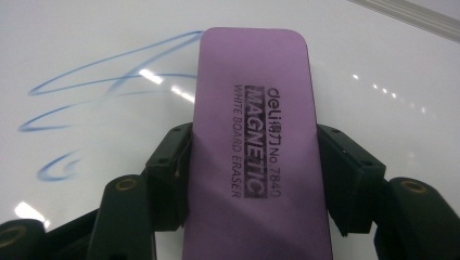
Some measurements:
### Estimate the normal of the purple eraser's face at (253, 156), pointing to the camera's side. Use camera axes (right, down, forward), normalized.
x=0.01, y=-0.30, z=-0.95

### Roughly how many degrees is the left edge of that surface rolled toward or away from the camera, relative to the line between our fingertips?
0 deg

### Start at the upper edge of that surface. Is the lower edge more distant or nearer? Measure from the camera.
nearer

